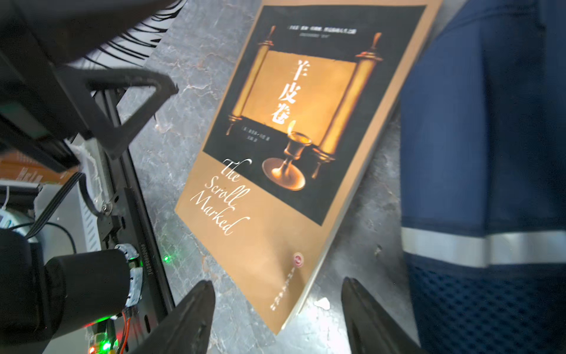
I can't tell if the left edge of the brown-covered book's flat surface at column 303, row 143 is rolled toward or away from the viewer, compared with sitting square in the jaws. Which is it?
away from the viewer
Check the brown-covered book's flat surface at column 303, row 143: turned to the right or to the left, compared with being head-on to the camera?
to the left
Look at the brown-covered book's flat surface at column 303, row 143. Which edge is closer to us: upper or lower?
the lower edge
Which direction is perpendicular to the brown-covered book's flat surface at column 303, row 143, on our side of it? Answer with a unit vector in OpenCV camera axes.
(-0.46, -0.20, -0.87)
